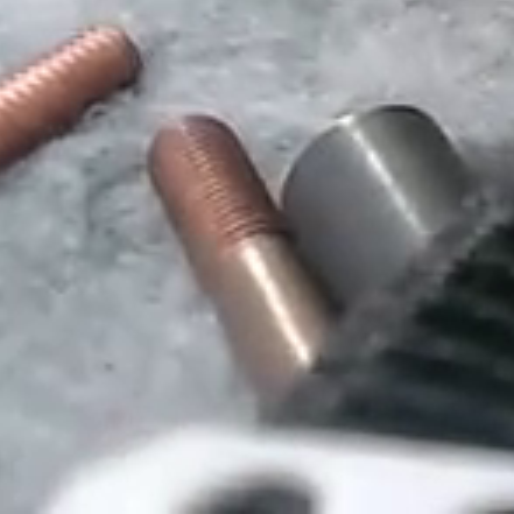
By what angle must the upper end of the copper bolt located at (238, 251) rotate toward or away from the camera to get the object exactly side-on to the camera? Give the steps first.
Ends: upper (177, 120); lower (300, 384)
Axis, lower to upper (right, down, forward): [-0.33, -0.64, 0.70]
Result: turn it 45 degrees toward the camera
